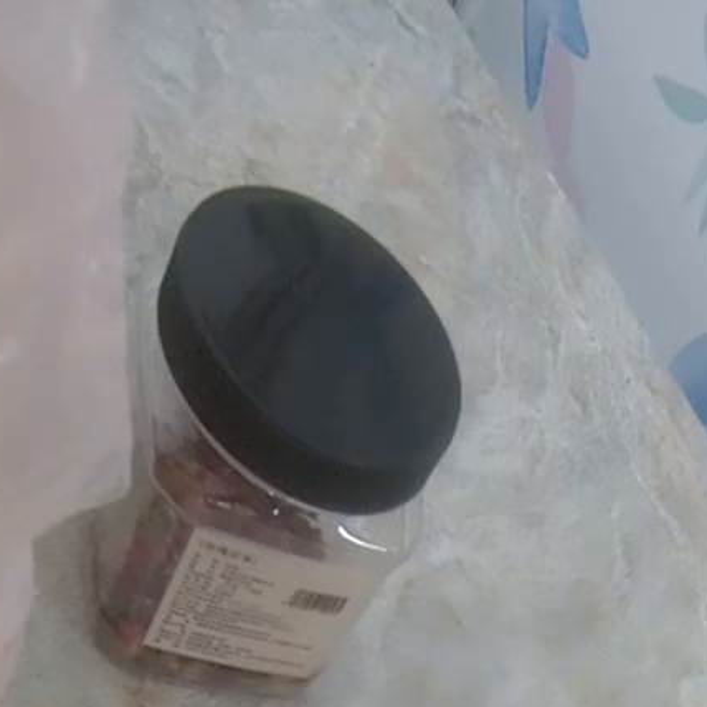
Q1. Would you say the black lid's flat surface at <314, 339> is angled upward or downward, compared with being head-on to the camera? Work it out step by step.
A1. Normal (right, down, forward): [0.42, -0.64, -0.64]
Result: up

